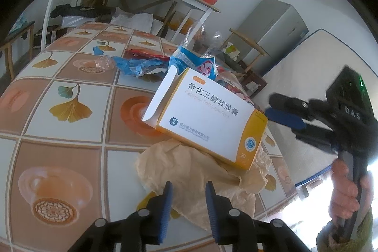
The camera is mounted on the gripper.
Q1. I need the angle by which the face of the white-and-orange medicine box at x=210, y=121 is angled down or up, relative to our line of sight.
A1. Up by 6 degrees

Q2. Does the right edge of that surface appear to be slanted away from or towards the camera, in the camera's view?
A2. Away from the camera

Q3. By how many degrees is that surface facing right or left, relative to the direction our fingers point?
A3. Right by 11 degrees

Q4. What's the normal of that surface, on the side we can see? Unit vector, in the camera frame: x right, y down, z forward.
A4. x=0.19, y=-0.08, z=-0.98

